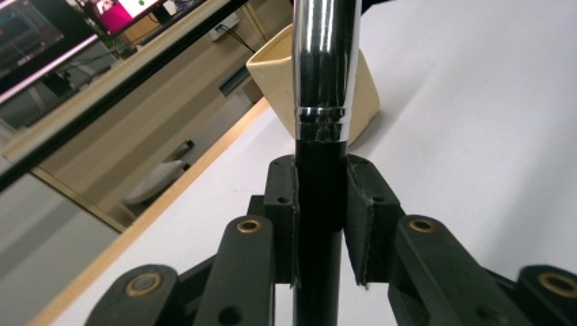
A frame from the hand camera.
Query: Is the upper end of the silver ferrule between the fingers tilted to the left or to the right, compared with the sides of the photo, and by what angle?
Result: 2° right
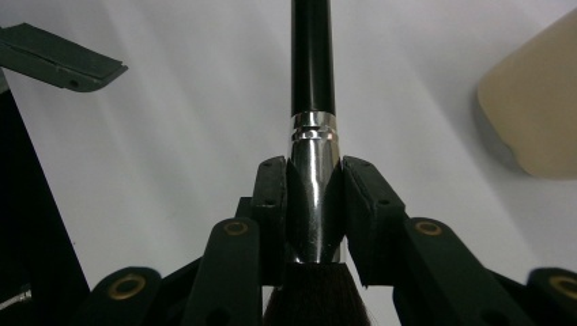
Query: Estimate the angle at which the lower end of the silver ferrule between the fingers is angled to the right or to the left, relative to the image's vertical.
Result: 1° right
